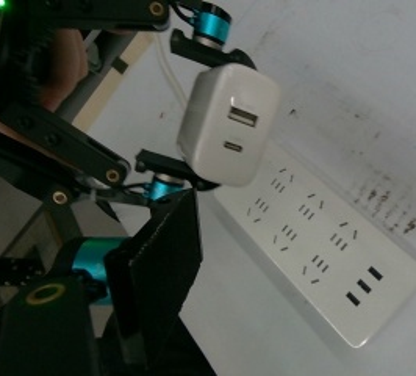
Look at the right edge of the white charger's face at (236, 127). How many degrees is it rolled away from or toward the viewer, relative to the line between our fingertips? away from the viewer by 16 degrees
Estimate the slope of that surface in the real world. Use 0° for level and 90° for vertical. 53 degrees
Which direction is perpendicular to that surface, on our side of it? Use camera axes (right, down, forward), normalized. x=0.06, y=0.28, z=-0.96
